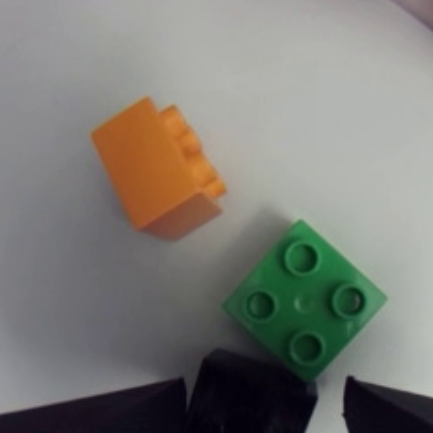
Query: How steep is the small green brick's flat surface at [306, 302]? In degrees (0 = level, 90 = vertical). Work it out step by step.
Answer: Normal (right, down, forward): (-0.25, -0.16, -0.95)
Up: (-0.21, -0.15, -0.97)
Result: 3°.
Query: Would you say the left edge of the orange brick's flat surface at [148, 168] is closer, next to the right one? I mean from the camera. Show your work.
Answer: Normal (right, down, forward): (-0.19, -0.13, -0.97)
Result: No.
